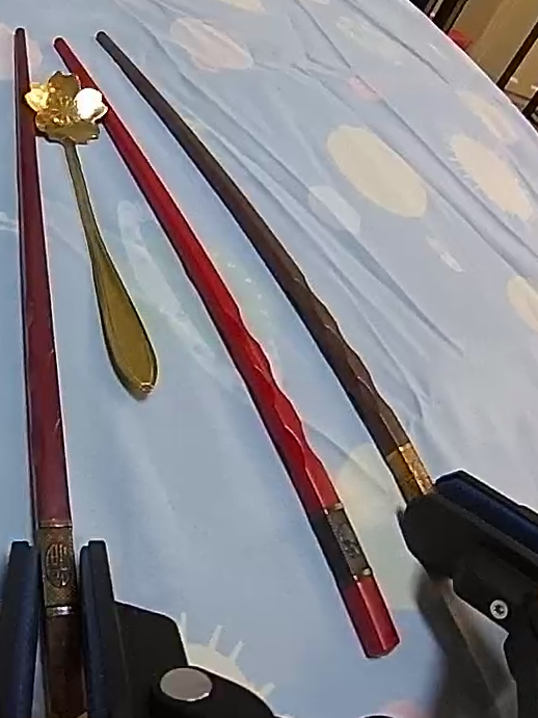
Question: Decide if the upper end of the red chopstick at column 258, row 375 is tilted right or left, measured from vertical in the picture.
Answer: left

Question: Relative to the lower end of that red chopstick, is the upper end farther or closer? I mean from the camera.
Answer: farther

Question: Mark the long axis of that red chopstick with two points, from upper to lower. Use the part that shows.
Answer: column 102, row 109 and column 386, row 653

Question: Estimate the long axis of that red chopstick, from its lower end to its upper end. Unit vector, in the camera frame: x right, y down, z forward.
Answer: x=-0.45, y=-0.83, z=0.33

